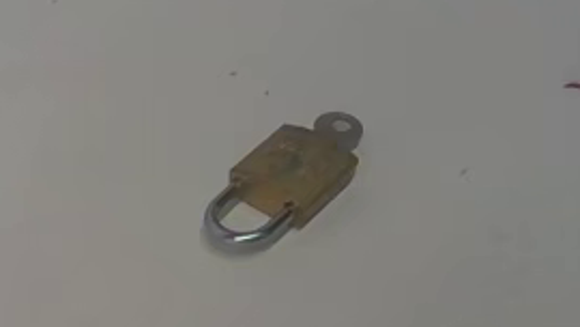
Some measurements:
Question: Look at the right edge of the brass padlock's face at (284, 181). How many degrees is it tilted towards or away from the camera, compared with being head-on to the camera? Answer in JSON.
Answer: {"direction": "away", "degrees": 2}

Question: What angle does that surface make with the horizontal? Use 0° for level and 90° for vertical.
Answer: 6 deg

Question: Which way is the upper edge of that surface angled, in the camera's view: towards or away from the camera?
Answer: away

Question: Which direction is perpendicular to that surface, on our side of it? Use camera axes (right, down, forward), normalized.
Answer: x=0.02, y=-0.69, z=-0.72

